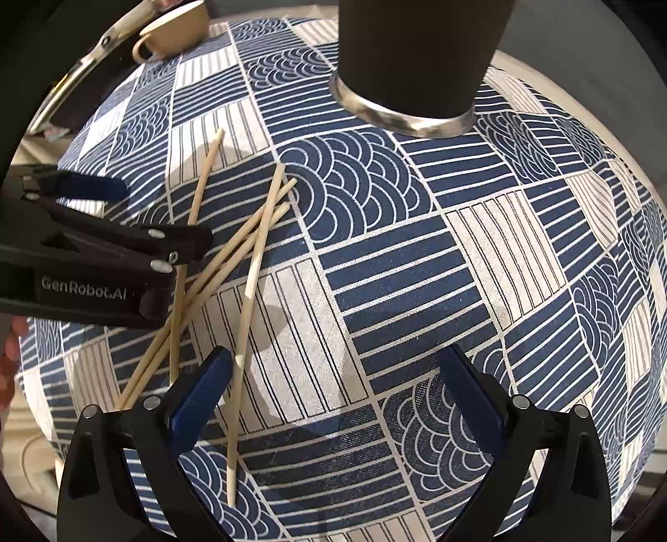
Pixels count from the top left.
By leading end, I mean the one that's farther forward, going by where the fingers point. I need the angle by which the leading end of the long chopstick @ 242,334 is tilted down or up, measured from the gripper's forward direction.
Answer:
62 deg up
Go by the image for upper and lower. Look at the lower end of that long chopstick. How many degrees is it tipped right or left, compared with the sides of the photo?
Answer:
8 deg left
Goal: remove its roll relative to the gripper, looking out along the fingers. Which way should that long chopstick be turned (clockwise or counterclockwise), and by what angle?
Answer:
turn it 9 deg counterclockwise
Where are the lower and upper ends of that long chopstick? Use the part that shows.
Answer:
231,507 and 281,163
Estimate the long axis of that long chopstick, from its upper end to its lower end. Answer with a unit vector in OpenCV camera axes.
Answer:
(-0.13, 0.96, -0.25)
